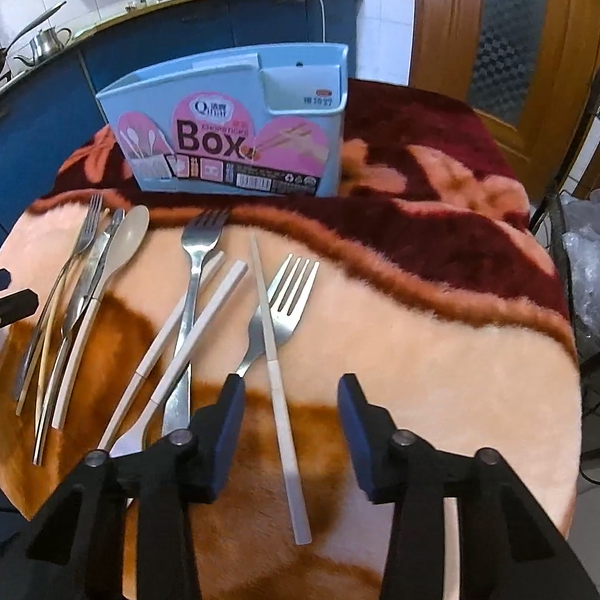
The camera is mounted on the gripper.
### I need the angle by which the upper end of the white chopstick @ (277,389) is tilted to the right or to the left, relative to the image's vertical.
left by 9 degrees

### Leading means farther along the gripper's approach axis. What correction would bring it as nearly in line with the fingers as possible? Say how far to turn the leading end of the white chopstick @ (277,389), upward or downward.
turn it down by 41 degrees

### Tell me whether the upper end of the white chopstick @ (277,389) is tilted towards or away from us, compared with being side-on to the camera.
away

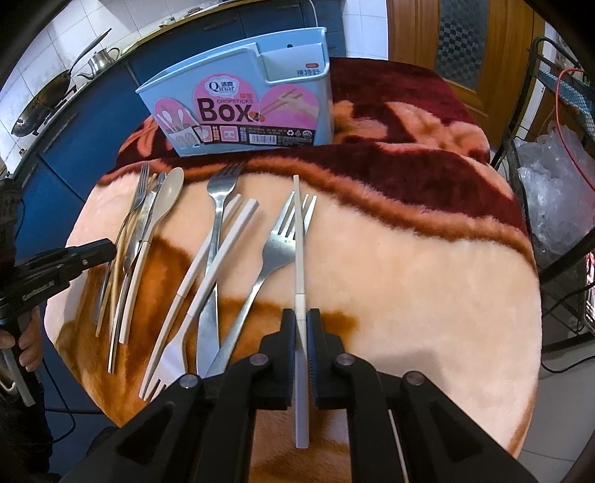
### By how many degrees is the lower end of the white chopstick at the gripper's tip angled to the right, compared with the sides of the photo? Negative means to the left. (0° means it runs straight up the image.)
1

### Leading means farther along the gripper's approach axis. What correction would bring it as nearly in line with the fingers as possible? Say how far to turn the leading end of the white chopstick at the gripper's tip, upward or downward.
turn it down by 48 degrees

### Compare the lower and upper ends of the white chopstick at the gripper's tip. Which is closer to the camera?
lower

